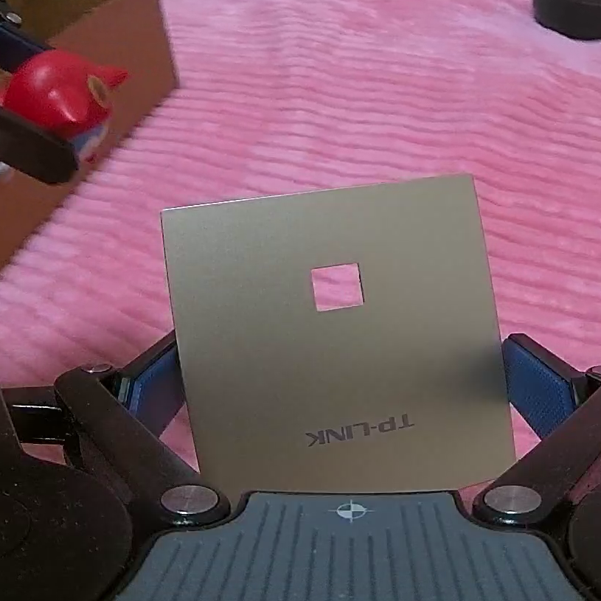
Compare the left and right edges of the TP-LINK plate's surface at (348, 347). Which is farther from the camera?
Right.
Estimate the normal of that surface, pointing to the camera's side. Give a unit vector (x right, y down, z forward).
(0.11, -0.03, -0.99)
